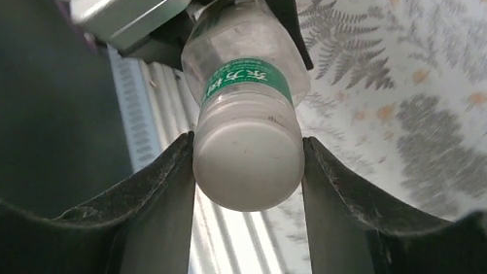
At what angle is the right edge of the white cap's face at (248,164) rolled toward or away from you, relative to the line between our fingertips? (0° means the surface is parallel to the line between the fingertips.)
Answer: Away from me by 3°.
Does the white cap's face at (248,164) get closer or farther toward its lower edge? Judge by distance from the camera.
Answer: Farther.
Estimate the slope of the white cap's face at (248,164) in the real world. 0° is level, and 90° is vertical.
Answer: 43°.
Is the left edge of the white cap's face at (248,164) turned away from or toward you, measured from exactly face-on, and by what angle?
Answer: Toward me by 2°.
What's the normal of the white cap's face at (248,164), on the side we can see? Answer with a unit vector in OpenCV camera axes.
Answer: x=0.02, y=0.40, z=-0.92
